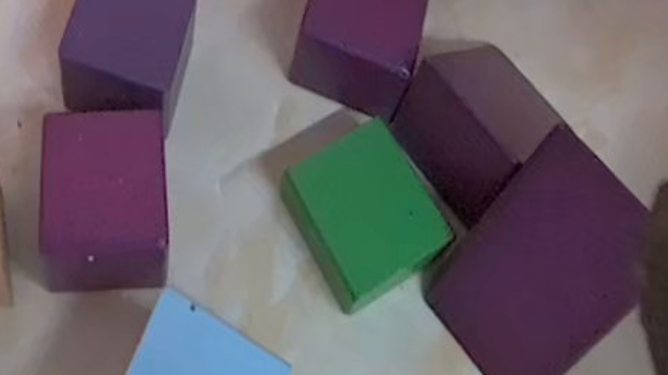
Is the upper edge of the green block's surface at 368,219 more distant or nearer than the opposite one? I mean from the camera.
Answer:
More distant.
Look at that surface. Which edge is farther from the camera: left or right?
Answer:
Right.
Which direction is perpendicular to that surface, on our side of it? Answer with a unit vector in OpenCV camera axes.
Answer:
(0.11, -0.29, -0.95)
